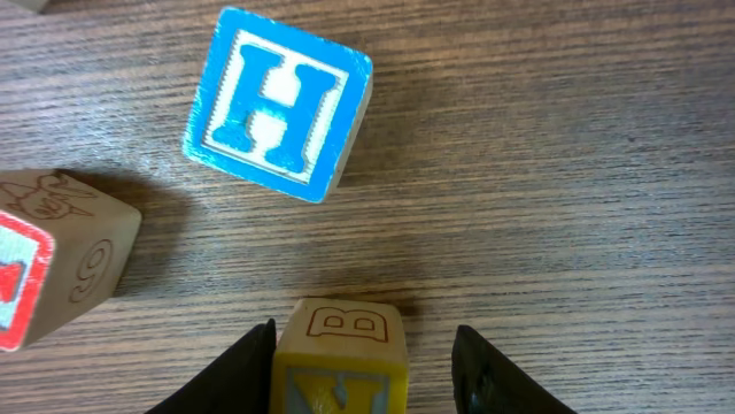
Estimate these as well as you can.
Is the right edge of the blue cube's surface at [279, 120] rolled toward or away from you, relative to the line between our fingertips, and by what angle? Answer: 1 degree toward.
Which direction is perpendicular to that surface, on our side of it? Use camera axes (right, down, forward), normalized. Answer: [-0.02, 0.14, -0.99]
